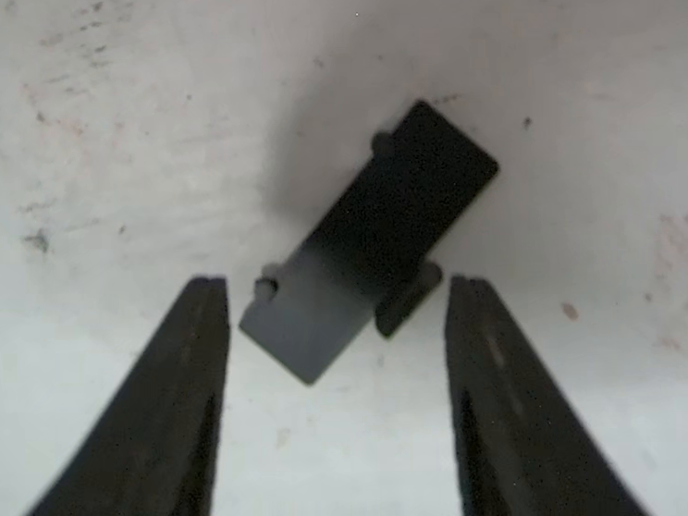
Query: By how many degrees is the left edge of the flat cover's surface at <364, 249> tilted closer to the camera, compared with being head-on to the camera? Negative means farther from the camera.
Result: -7
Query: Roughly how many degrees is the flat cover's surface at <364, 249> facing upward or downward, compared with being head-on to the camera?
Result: down by 33°
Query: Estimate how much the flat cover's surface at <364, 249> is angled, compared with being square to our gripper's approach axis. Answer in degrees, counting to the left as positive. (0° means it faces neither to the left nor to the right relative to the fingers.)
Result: 9
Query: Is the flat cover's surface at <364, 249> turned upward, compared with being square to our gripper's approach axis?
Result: yes
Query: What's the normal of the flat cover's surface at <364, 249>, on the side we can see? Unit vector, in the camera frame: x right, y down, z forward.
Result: x=-0.13, y=0.55, z=-0.82
